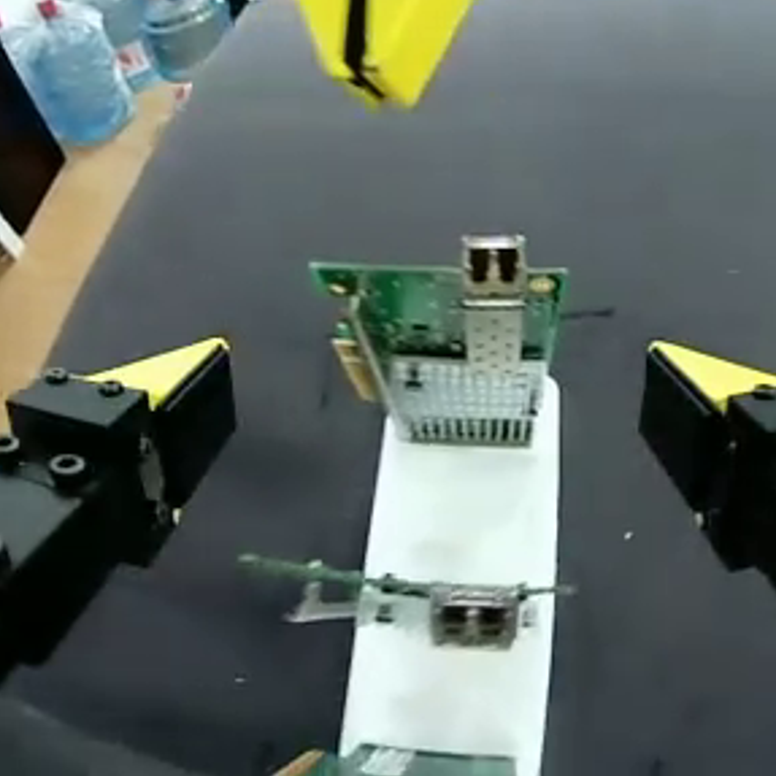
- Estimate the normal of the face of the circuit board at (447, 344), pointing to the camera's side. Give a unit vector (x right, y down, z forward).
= x=-0.14, y=0.89, z=-0.43
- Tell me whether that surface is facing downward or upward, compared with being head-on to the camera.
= Down
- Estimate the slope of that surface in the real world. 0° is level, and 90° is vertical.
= 85°
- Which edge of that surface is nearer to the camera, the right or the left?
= Right
